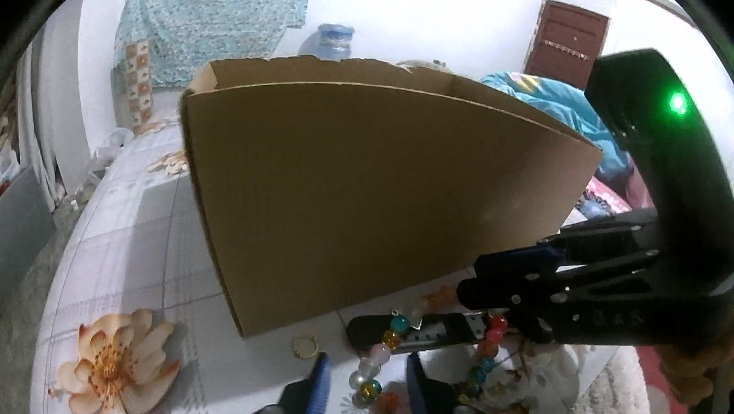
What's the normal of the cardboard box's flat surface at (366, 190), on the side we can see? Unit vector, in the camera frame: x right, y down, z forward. x=0.42, y=0.56, z=-0.71
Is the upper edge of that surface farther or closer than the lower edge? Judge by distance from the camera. closer
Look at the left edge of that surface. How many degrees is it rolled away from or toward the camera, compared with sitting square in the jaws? 25 degrees toward
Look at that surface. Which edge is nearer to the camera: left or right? left
